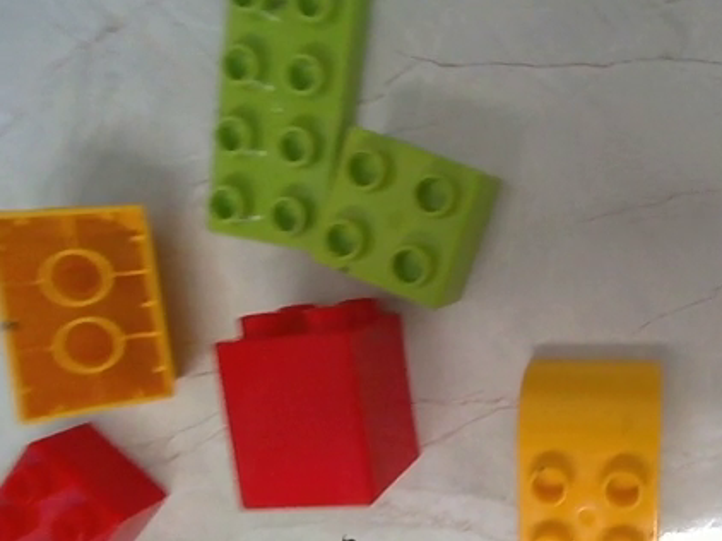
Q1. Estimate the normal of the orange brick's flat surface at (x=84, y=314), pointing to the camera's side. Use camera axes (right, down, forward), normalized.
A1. [0.28, 0.01, -0.96]

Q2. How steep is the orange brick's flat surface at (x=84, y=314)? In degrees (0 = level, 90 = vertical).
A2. 41°.

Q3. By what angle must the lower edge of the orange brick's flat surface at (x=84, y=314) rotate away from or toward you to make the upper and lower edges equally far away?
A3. Turn it 4° toward me.

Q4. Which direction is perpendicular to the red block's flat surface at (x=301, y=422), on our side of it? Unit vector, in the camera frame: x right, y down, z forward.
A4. [-0.40, 0.08, -0.91]

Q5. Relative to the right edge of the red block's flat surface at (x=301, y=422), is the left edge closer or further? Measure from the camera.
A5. Further.

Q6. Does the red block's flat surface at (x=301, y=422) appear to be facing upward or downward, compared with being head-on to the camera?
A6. Down.

